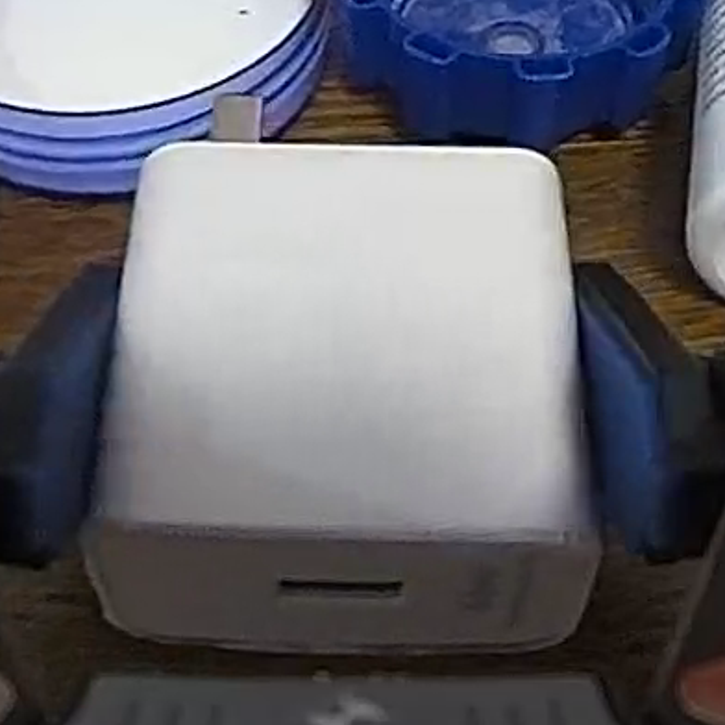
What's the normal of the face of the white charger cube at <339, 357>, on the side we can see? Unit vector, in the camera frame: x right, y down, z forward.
[-0.03, -0.52, -0.86]

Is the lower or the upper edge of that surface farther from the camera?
upper

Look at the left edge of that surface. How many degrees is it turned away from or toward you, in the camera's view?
3° away

